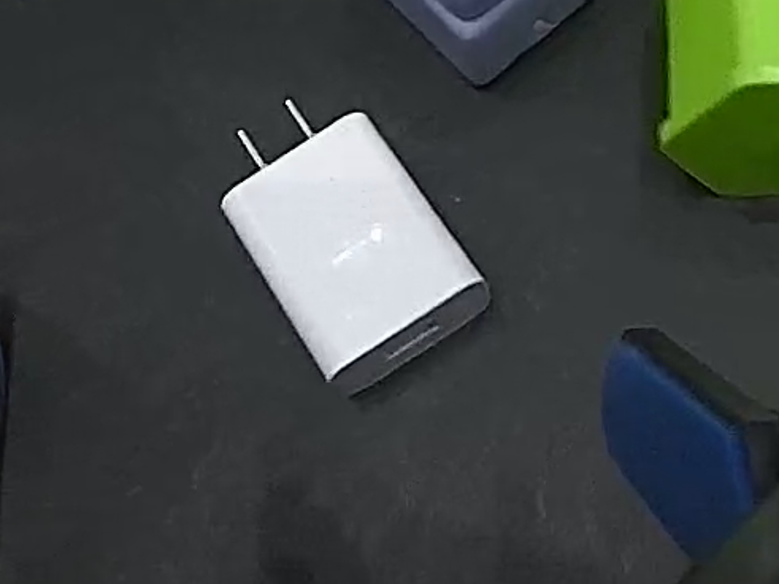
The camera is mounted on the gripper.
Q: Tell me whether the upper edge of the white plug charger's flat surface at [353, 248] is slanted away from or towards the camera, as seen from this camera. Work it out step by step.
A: Normal (right, down, forward): (-0.18, -0.26, -0.95)
Result: away
